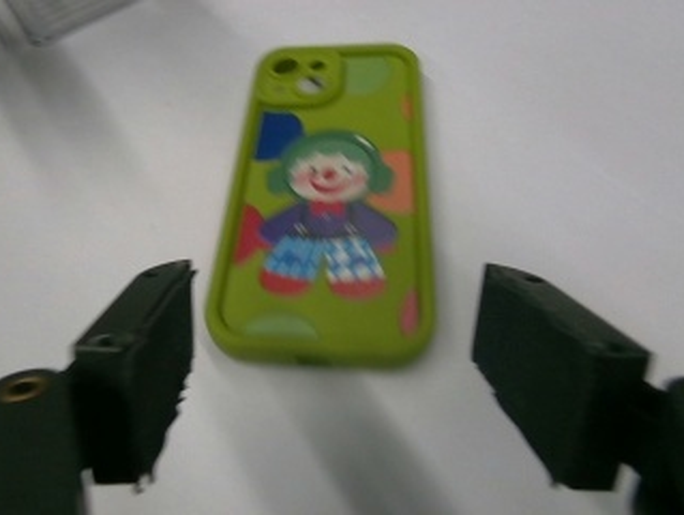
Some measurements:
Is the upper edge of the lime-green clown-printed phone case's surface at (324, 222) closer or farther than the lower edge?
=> Farther.
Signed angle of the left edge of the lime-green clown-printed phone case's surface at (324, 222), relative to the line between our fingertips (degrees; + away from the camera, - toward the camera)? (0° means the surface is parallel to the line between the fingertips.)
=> 7
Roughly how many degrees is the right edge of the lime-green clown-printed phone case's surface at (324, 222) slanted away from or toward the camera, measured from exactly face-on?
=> 4 deg toward.
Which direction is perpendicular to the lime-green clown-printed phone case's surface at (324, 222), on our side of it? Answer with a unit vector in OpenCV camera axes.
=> [-0.02, -0.52, -0.86]
